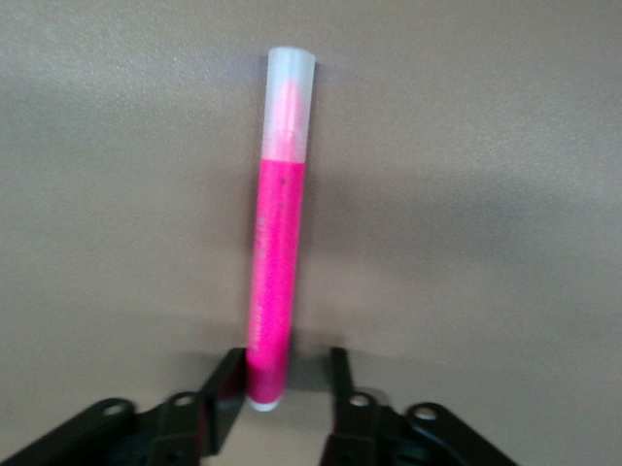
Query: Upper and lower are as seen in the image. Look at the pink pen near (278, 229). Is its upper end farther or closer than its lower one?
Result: closer
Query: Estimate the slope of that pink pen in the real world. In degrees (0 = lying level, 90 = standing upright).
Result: 0°
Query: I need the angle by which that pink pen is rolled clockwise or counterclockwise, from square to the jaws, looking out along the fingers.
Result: CW by 7°
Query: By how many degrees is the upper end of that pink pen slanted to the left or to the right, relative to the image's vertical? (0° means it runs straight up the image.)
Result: right by 5°
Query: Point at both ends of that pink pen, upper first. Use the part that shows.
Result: (296, 48) and (262, 410)
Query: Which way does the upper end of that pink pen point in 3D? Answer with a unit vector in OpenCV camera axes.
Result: [0.11, -0.97, -0.22]
